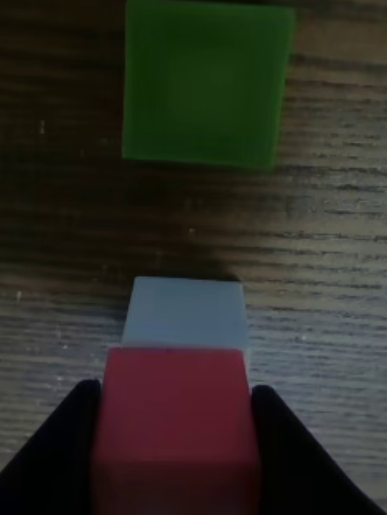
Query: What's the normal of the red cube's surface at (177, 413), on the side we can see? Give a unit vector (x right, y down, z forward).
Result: (0.06, -0.84, -0.54)
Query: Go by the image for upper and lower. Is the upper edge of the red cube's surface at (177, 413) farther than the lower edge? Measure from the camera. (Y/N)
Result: Y
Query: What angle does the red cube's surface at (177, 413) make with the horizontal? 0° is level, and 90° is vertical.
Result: 83 degrees.
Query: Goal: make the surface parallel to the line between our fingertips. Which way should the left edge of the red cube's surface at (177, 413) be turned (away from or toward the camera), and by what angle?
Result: Turn it 3 degrees away from the camera.
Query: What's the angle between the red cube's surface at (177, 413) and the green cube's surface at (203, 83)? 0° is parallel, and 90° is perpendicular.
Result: 83 degrees.
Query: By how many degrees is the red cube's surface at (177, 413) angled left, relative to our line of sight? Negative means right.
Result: -4
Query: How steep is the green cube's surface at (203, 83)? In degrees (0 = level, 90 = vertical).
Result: 1 degree.
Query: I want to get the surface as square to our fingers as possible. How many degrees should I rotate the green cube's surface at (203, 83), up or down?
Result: Turn it 5 degrees down.
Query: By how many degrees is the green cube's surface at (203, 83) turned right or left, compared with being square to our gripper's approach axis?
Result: 2 degrees right.
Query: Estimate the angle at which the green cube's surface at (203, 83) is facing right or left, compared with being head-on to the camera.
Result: 2 degrees right.
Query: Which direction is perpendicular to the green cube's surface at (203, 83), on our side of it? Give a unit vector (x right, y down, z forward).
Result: (0.01, 0.43, -0.90)
